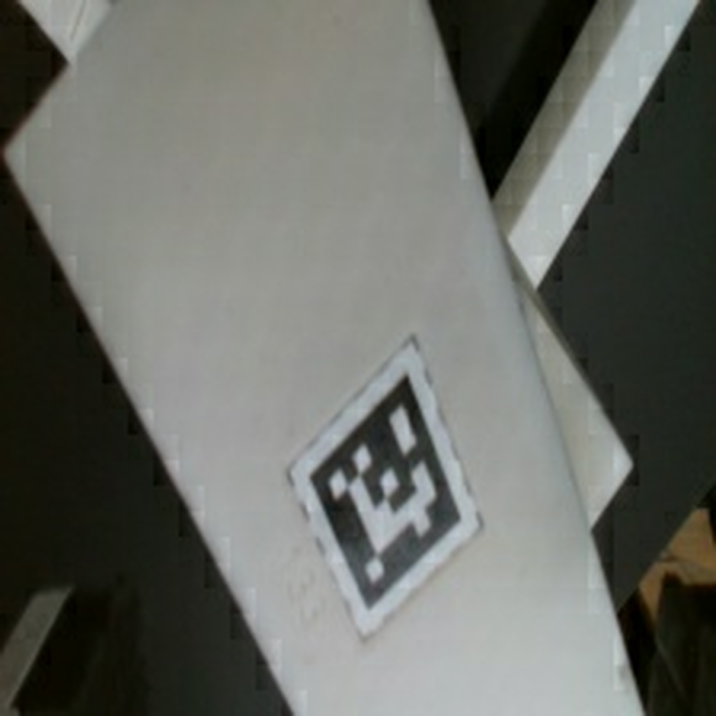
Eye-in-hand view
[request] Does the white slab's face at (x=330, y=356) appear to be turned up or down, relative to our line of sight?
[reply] down
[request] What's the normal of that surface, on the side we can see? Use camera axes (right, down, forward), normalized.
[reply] [0.04, 0.38, -0.92]
